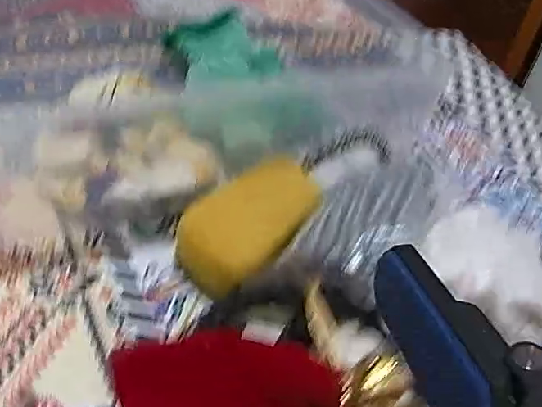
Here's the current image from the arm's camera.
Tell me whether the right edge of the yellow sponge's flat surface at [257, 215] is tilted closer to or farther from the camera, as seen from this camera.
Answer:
farther
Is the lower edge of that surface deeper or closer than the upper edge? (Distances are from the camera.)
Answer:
closer
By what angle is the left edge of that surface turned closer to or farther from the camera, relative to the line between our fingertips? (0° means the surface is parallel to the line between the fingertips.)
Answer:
1 degree closer
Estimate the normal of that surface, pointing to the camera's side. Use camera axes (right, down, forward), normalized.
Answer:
x=0.16, y=-0.65, z=-0.74
